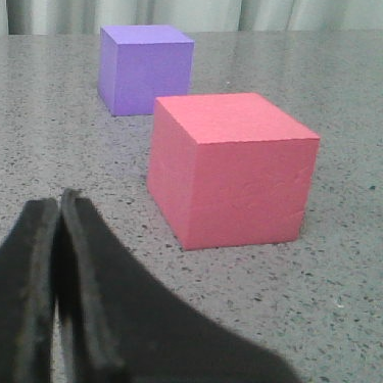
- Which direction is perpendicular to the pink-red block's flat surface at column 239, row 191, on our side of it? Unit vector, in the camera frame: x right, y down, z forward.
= [0.34, 0.51, -0.79]
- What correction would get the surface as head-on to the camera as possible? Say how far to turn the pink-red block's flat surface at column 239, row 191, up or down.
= Turn it 34 degrees up.
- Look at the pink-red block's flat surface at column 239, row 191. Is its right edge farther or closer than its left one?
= Farther.
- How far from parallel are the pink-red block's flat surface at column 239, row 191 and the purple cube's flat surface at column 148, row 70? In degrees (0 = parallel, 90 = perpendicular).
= 1 degree.
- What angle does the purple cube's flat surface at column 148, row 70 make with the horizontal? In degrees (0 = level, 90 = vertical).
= 90 degrees.
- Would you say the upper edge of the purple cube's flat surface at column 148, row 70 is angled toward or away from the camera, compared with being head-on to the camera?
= Toward the camera.
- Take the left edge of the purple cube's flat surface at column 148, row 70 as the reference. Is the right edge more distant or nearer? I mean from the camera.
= More distant.
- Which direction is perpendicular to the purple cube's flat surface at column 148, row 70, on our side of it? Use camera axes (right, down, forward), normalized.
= [0.33, 0.52, -0.79]
